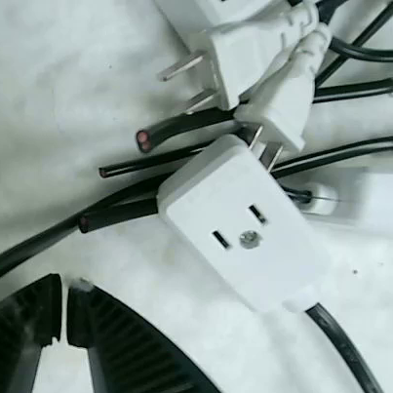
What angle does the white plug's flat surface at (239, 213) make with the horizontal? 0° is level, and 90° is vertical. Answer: 29°
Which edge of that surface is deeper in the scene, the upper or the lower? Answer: the lower edge
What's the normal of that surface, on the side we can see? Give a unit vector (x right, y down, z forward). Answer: x=0.24, y=0.33, z=-0.91
